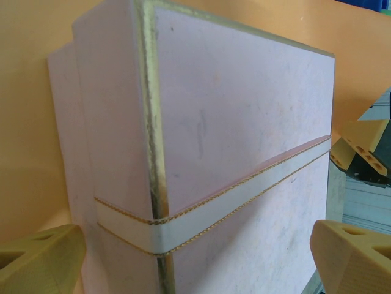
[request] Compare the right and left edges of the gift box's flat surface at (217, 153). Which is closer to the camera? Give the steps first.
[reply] Normal (right, down, forward): (0.70, 0.08, -0.71)
Result: left
